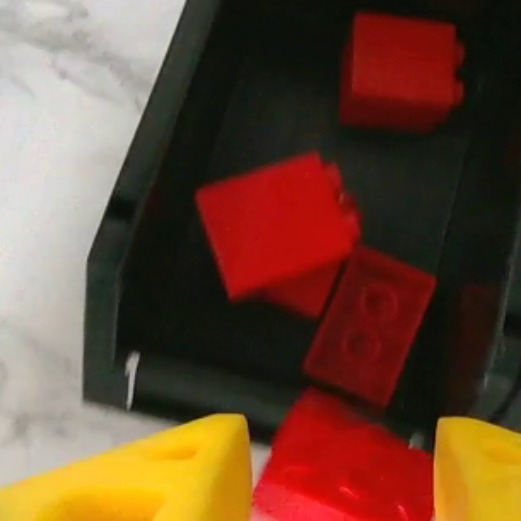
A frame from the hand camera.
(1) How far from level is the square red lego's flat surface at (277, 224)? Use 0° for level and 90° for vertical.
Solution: 2°.
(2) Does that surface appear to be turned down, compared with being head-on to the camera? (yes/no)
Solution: No.
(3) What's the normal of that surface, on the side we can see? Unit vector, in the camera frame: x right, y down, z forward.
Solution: [0.01, -0.18, -0.98]
